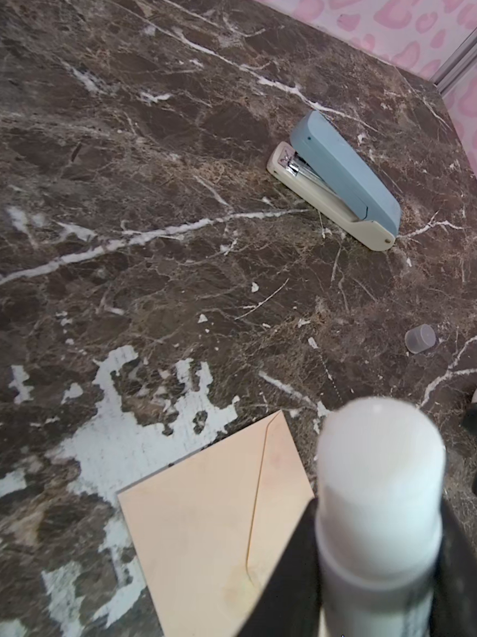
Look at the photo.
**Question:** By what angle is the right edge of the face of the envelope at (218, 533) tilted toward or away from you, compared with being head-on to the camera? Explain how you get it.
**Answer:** Normal (right, down, forward): [0.34, -0.32, -0.88]
Result: 18 degrees away

